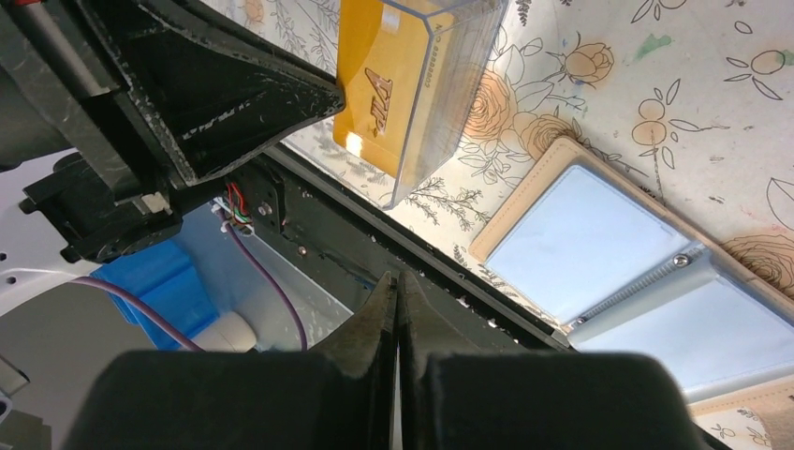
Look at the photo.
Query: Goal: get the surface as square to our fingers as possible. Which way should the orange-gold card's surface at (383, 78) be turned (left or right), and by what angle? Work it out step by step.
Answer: Normal (right, down, forward): x=-0.51, y=0.57, z=-0.65
Fingers: x=0.01, y=-0.76, z=0.65
Result: turn it right by 30 deg
